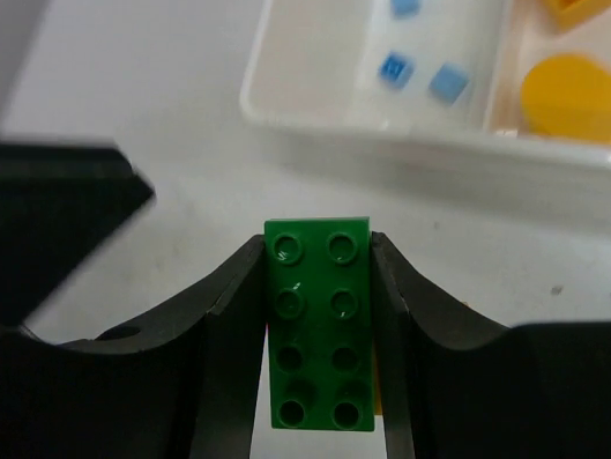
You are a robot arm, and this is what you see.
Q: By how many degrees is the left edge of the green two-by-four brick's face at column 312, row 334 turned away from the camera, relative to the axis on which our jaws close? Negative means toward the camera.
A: 6
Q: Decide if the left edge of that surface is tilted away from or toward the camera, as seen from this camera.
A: Away from the camera.
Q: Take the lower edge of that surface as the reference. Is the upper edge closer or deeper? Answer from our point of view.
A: Closer.
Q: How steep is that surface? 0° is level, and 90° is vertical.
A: 21 degrees.
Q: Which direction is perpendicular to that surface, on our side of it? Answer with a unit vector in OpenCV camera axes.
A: (-0.18, 0.11, -0.98)
